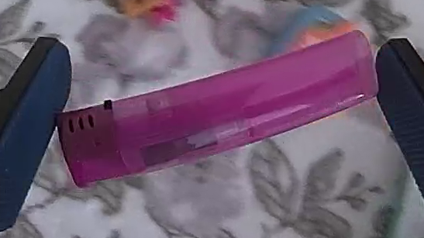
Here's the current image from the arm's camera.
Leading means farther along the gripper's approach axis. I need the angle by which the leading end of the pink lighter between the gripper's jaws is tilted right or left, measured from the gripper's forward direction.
75° right

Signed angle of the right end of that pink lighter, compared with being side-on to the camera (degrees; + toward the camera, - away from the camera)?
-7

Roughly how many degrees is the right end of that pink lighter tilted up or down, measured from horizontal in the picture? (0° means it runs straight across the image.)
16° up

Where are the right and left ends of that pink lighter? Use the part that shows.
376,61 and 62,152

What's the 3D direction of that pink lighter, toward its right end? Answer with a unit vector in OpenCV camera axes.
(0.95, -0.28, 0.09)

